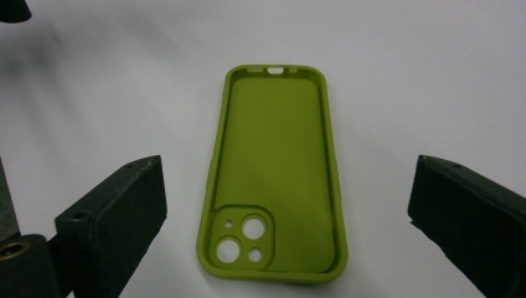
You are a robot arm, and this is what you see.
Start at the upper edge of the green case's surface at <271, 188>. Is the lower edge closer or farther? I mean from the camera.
closer
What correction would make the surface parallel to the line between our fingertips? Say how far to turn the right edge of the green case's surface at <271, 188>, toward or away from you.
0°
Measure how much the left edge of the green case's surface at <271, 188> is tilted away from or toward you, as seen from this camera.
toward by 2°
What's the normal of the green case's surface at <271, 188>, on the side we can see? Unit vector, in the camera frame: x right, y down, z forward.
[0.01, -0.56, -0.83]
